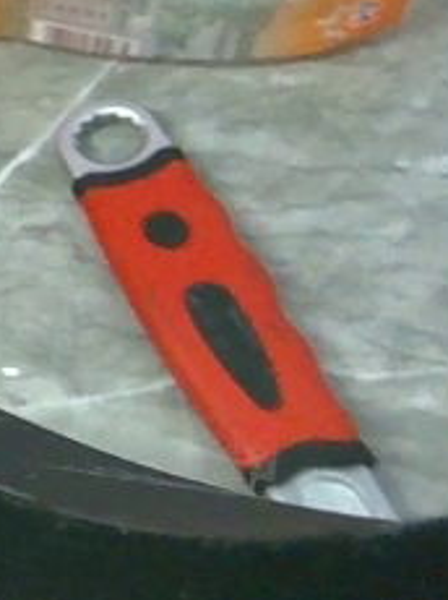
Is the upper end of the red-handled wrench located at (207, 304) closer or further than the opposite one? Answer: Further.
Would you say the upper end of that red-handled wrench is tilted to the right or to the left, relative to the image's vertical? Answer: Left.
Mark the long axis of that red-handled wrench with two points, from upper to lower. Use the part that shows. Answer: (90, 106) and (342, 531)
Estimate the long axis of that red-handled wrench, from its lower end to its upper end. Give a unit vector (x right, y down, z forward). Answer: x=-0.39, y=-0.82, z=0.41
